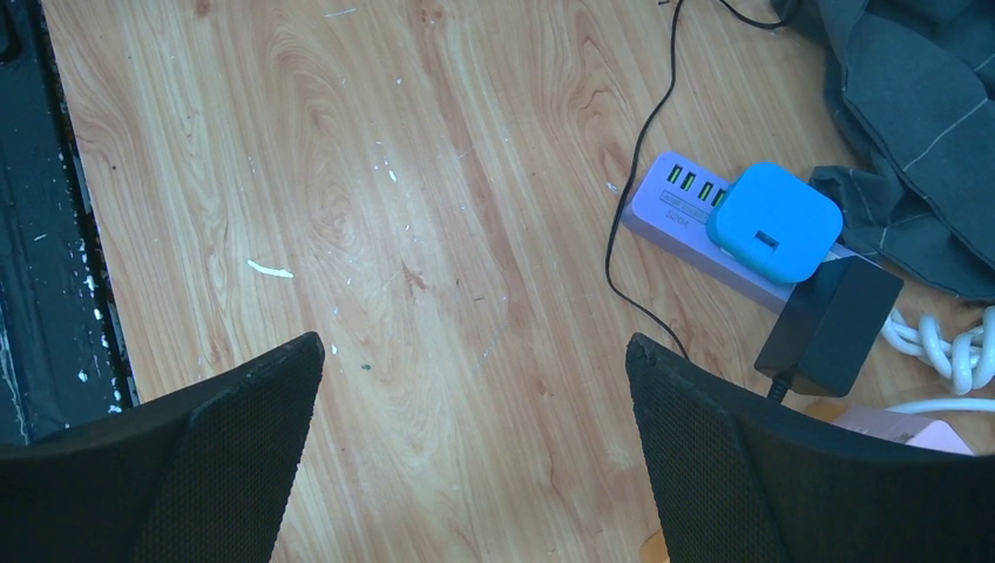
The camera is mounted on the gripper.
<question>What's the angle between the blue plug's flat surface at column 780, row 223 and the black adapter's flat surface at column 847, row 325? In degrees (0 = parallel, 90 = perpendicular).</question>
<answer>3°.</answer>
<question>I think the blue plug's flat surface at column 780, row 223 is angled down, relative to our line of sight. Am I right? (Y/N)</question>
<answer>N</answer>
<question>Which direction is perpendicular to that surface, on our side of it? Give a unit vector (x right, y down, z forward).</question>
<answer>[-0.06, -0.07, -1.00]</answer>
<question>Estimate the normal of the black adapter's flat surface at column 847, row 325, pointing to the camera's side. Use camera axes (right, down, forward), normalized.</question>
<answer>[-0.06, -0.12, -0.99]</answer>
